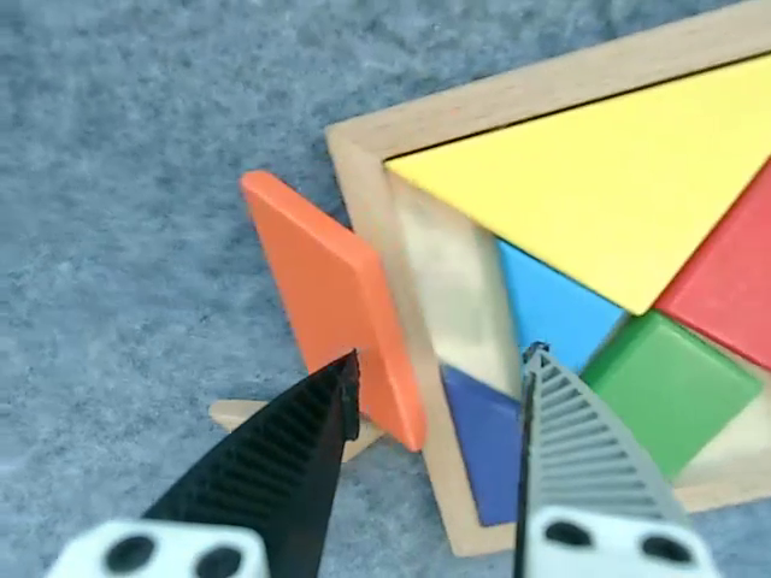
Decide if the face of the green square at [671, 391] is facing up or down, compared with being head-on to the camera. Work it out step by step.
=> Normal (right, down, forward): (-0.04, 0.32, -0.95)
Result: Down
